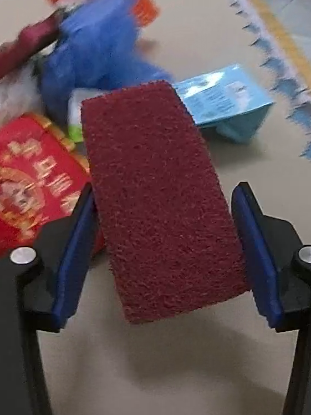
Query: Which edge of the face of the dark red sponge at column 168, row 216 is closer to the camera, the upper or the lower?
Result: lower
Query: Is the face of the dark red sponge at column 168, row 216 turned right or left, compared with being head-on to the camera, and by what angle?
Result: right by 2°
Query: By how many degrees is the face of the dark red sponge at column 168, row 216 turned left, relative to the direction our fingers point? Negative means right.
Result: -2
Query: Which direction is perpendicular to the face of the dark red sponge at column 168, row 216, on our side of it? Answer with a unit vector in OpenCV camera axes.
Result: (0.00, -0.20, -0.98)
